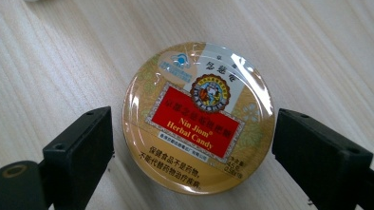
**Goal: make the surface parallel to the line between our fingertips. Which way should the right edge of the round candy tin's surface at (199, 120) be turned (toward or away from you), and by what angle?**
Turn it 2 deg toward me

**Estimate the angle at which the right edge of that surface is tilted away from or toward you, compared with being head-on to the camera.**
10 deg away

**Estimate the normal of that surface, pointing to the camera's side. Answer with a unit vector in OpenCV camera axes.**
(0.11, -0.09, -0.99)

